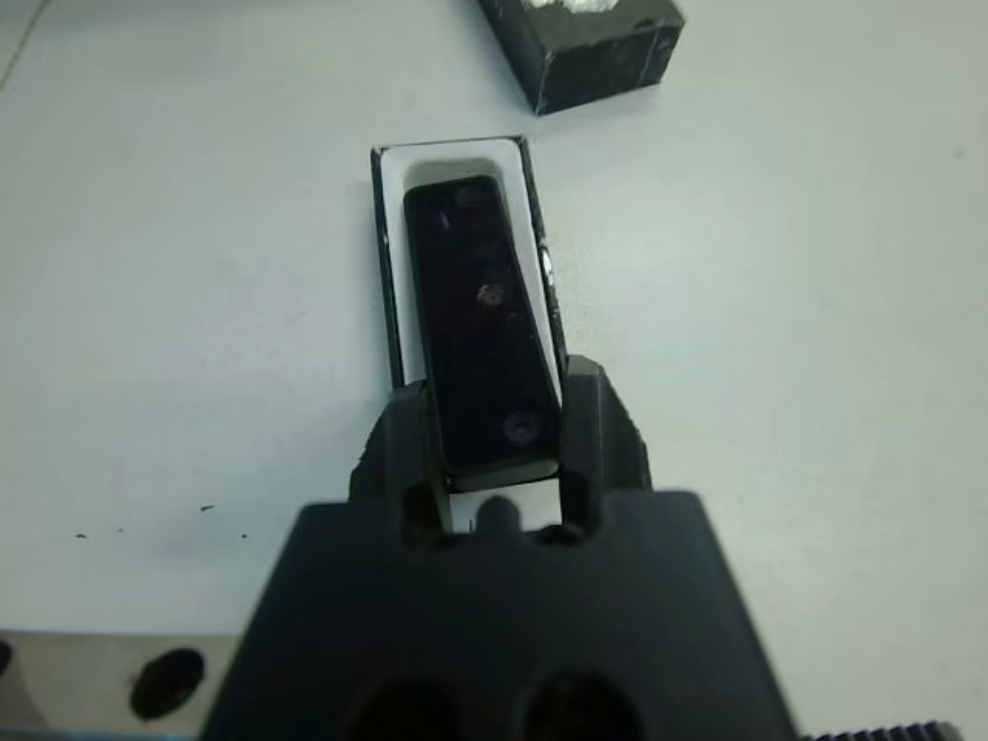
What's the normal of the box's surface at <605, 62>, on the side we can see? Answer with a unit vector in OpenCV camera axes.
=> x=0.36, y=0.89, z=-0.29
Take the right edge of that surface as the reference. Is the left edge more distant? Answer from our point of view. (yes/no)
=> No
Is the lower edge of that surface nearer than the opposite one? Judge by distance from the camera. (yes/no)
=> No
